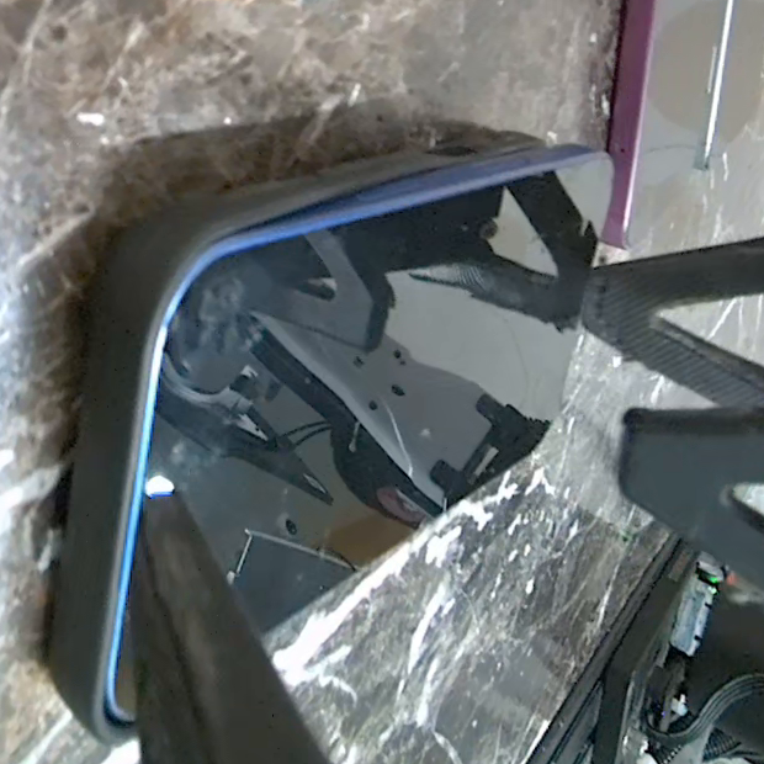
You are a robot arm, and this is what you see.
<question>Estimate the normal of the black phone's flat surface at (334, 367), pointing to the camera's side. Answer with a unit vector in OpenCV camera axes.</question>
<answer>(0.82, 0.42, -0.39)</answer>
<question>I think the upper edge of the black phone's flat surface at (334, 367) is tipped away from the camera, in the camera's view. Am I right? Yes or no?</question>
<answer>No</answer>
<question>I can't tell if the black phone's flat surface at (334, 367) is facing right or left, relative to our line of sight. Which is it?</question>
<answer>Right</answer>
